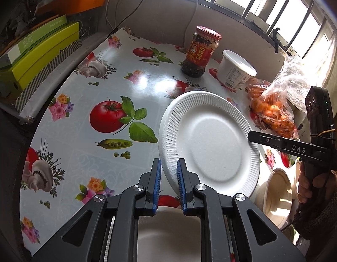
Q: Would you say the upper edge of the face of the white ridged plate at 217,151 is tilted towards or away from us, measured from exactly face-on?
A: away
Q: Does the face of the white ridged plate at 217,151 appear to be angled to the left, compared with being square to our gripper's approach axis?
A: no
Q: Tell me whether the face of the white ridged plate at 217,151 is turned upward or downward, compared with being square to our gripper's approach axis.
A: up
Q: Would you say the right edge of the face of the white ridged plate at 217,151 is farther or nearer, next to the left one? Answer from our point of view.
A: farther
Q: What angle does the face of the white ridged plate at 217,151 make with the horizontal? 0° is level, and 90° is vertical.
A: 5°
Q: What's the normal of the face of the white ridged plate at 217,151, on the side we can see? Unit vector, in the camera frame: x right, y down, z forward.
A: (0.30, -0.42, -0.86)
